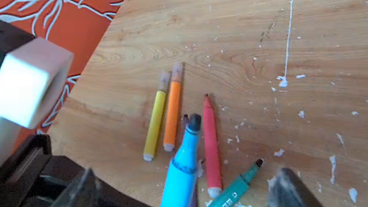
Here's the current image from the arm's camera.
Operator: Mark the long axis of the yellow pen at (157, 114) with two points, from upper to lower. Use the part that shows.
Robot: (166, 71) and (147, 161)
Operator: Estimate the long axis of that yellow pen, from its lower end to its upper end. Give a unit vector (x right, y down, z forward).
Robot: (0.13, -0.83, 0.54)
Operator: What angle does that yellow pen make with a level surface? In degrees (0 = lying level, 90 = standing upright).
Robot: 4°
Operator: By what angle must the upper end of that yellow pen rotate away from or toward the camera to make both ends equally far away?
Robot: turn it toward the camera by 30°
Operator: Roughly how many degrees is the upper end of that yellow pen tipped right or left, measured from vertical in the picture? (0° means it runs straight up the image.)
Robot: right by 12°
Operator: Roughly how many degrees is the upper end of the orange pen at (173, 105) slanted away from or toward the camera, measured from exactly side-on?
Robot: away by 33°
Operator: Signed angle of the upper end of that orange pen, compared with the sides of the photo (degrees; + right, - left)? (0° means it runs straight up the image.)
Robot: 7
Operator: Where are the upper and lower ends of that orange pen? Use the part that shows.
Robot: (178, 62) and (168, 151)
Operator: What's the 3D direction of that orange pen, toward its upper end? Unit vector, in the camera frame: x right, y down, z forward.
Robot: (0.08, -0.84, 0.54)
